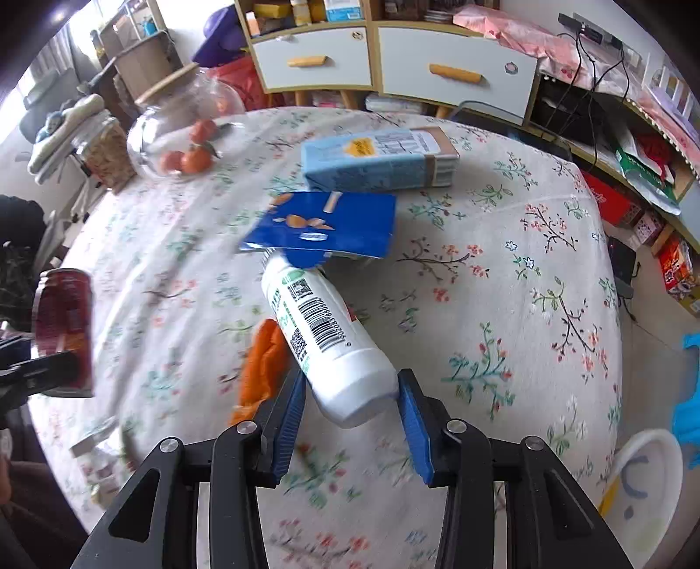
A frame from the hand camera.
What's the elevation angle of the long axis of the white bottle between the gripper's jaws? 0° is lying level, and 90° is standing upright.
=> 14°
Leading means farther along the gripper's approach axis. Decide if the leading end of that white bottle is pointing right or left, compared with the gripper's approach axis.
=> left
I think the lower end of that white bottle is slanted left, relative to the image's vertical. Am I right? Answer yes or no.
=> no
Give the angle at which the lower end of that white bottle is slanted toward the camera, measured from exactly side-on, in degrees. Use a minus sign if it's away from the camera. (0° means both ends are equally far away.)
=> 40
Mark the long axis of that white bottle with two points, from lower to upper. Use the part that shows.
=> (375, 415) and (271, 254)
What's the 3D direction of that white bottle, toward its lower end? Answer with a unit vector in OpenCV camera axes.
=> [0.50, 0.58, -0.64]
